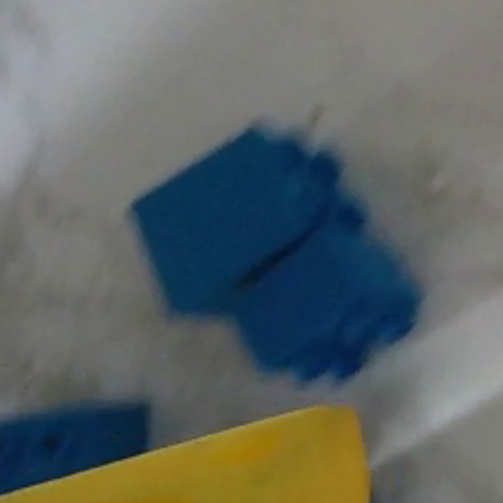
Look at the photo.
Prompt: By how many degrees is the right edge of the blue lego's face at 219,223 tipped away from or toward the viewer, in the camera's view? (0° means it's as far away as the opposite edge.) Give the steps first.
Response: Normal (right, down, forward): [-0.55, -0.15, -0.82]
Result: 35° toward

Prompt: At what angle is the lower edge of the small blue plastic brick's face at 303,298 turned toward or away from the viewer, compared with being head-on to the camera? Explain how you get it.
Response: Normal (right, down, forward): [-0.53, -0.15, -0.84]
Result: 6° toward

